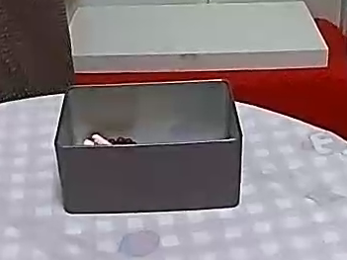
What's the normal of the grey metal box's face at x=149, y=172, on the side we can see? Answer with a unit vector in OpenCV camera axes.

[0.05, 0.56, -0.83]

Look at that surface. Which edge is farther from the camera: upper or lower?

The lower edge

